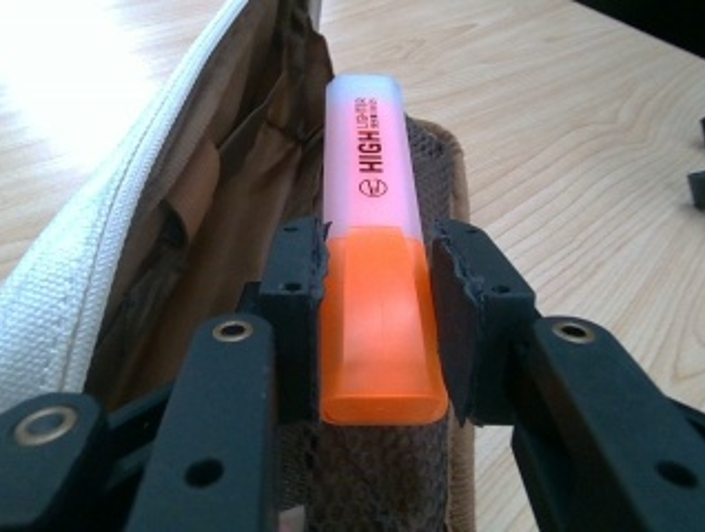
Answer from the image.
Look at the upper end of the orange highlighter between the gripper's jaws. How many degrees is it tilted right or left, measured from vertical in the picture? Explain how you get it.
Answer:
Ends: upper (366, 74); lower (384, 425)
Result: 3 degrees left.
